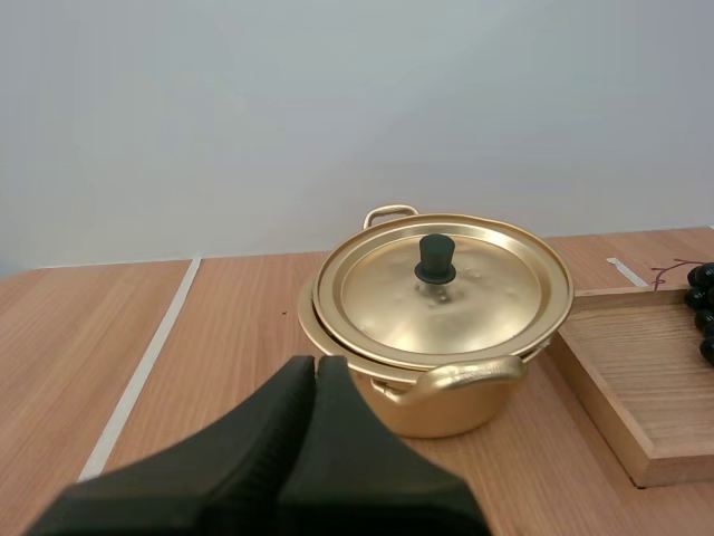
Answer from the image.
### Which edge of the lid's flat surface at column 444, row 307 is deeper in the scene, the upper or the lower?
The upper edge.

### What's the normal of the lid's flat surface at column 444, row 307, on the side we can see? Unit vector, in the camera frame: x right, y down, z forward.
x=-0.06, y=-0.86, z=-0.50

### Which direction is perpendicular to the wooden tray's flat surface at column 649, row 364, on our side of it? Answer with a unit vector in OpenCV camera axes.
x=-0.04, y=-0.86, z=-0.50

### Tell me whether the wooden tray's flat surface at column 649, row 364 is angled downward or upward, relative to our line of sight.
Upward.

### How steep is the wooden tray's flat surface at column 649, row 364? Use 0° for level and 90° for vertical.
0°.

